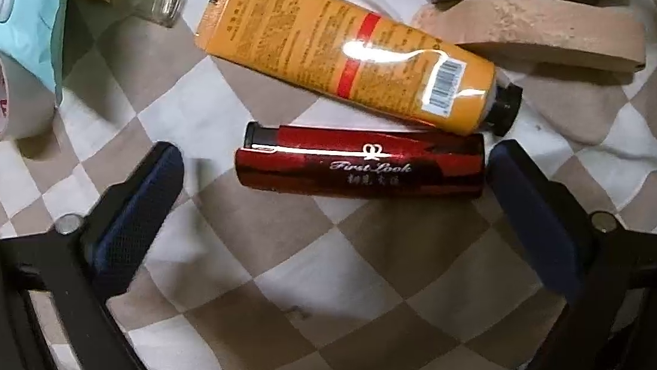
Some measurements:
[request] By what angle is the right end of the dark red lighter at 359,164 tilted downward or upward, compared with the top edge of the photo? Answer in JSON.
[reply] {"direction": "down", "degrees": 4}
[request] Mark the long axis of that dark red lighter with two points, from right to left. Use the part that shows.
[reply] 484,167 and 235,152
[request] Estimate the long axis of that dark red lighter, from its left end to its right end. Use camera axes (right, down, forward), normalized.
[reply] [0.99, 0.09, -0.12]
